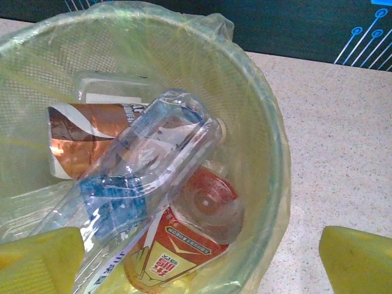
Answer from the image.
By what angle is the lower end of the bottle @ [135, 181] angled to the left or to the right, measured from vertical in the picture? To the left by 39 degrees.
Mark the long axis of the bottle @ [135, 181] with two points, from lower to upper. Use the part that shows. [56, 280] and [200, 101]
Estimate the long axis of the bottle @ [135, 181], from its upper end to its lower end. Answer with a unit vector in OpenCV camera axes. x=-0.60, y=0.78, z=-0.17
